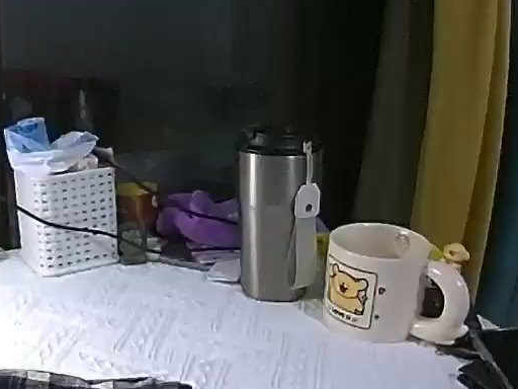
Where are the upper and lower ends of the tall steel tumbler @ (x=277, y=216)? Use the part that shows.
(x=276, y=130) and (x=276, y=302)
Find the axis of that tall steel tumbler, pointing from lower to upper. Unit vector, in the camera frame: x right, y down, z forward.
x=-0.01, y=-0.96, z=-0.28
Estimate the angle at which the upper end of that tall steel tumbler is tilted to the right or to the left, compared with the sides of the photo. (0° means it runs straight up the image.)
0 degrees
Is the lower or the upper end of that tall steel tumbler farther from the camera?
The lower end
